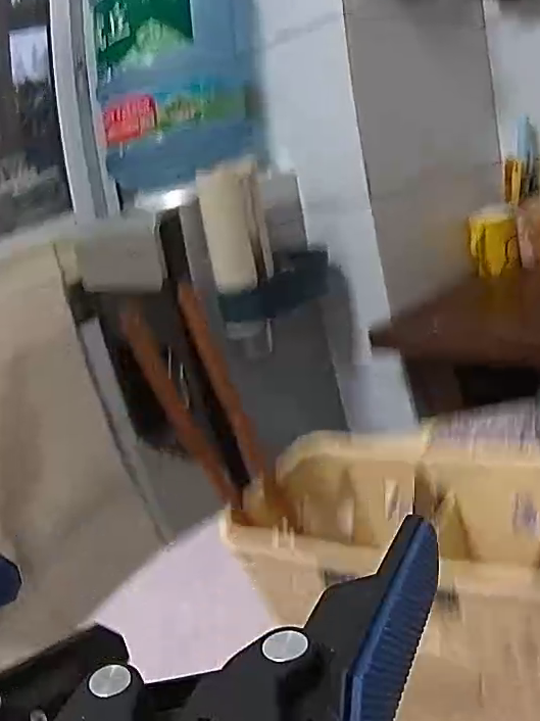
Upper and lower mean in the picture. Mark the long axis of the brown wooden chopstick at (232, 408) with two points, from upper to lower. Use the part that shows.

(182, 282) and (292, 530)

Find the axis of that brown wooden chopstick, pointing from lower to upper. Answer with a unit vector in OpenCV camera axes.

[-0.40, -0.91, -0.01]

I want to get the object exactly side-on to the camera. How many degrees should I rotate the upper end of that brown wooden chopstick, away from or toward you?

turn it away from me by 3°

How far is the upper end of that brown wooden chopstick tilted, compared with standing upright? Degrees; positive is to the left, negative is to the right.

6

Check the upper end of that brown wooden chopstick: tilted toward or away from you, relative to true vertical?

away

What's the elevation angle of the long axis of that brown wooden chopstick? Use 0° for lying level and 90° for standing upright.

72°

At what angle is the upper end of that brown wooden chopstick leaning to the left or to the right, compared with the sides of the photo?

left by 24°

